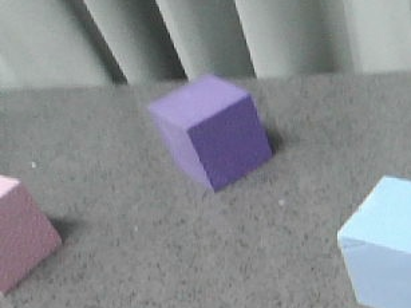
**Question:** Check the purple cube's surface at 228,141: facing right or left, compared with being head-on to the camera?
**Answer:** Right

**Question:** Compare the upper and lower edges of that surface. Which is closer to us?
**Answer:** The upper edge

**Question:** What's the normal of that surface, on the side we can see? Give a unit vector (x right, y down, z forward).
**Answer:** x=0.50, y=0.29, z=-0.81

